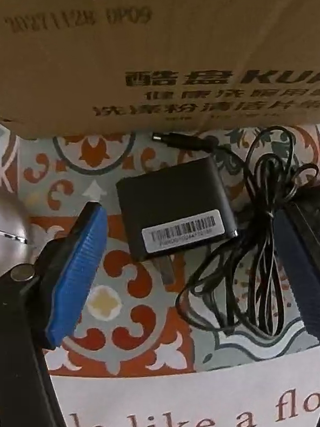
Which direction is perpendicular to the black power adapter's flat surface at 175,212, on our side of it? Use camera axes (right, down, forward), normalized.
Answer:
[-0.13, -0.10, -0.99]
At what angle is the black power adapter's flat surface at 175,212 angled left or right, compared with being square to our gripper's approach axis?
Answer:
4° left
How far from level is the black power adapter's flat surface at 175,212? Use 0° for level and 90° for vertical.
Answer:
10°
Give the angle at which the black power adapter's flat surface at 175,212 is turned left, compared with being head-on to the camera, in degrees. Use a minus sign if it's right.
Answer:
5
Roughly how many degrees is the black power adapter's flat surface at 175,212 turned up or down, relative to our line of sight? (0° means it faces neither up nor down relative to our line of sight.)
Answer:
6° up
